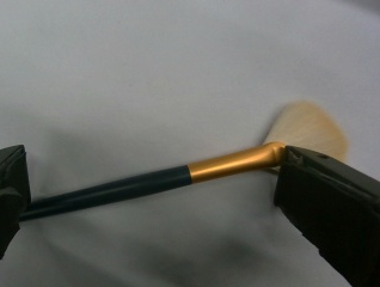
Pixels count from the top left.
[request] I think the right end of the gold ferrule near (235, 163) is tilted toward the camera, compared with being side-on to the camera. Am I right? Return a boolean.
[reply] false
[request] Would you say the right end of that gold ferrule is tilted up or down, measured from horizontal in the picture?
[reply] up
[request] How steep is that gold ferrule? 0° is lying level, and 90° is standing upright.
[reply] 1°
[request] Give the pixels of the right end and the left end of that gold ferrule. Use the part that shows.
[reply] (286, 150) and (190, 174)
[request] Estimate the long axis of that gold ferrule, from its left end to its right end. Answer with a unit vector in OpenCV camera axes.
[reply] x=0.95, y=-0.24, z=0.20
